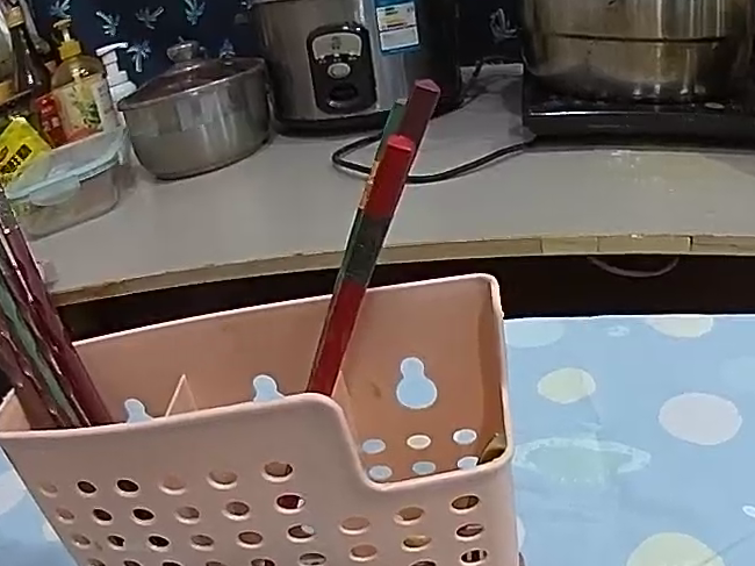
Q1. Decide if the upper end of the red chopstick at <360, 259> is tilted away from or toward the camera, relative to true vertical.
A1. Toward

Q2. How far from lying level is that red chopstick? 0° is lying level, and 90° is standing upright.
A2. 63°

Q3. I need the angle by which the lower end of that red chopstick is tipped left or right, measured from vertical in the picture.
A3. 18° left

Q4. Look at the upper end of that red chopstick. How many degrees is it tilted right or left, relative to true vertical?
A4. 25° right

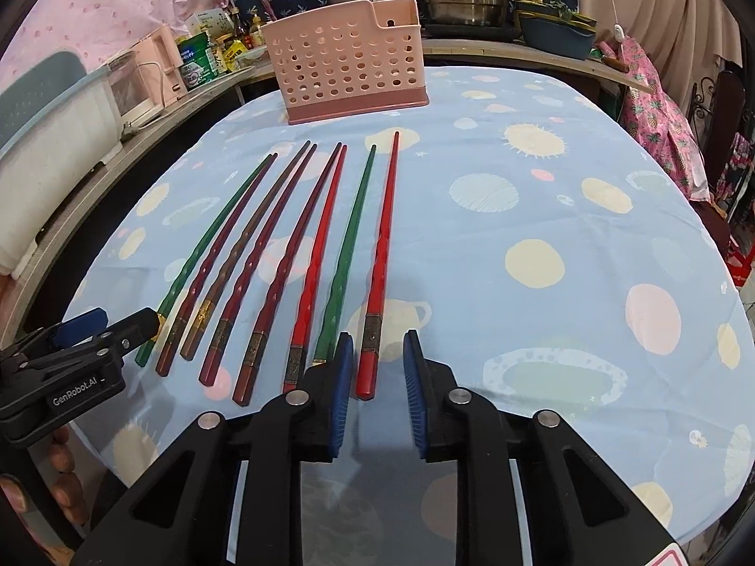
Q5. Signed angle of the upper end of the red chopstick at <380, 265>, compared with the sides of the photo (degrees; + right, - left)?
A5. 7

